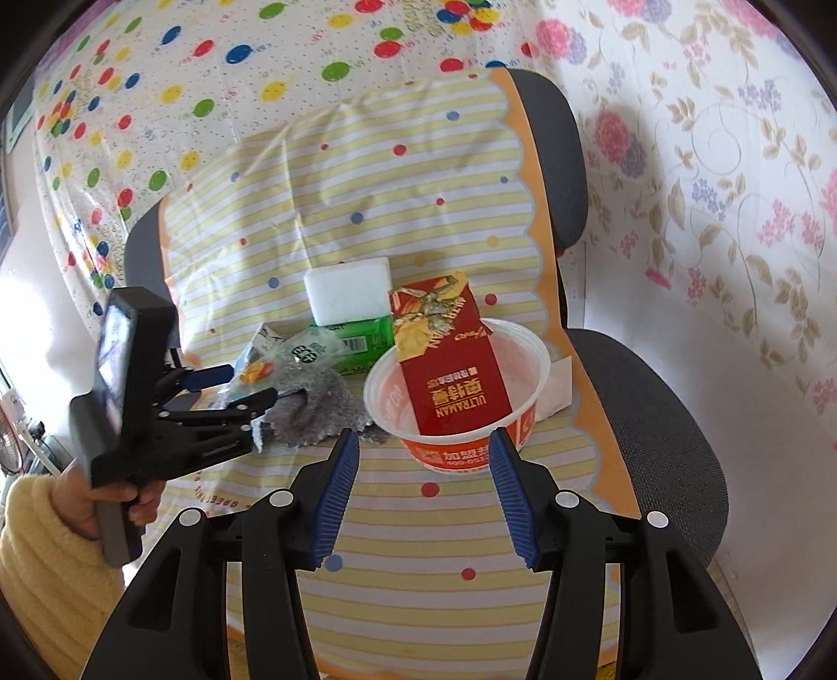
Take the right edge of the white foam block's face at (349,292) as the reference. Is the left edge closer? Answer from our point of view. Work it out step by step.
Normal (right, down, forward): (-0.18, 0.27, -0.95)
Result: Nope.
